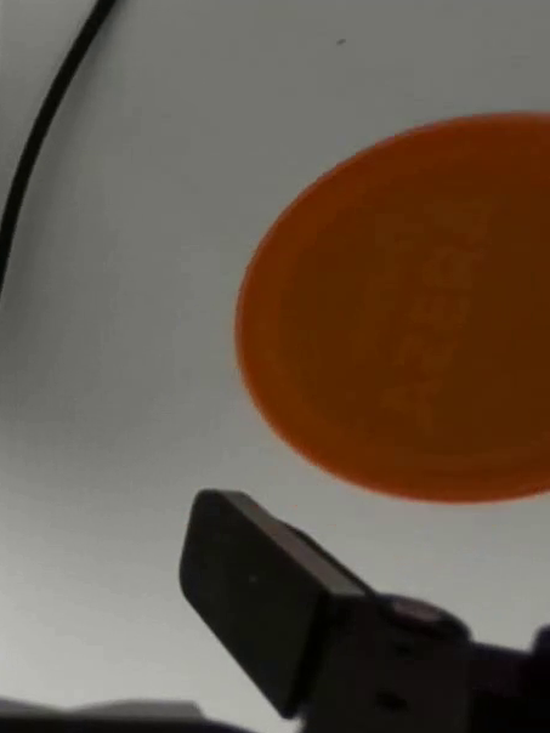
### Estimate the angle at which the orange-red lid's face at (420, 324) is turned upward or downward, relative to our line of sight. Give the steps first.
Normal (right, down, forward): (-0.14, 0.11, -0.98)
Result: Down by 4°

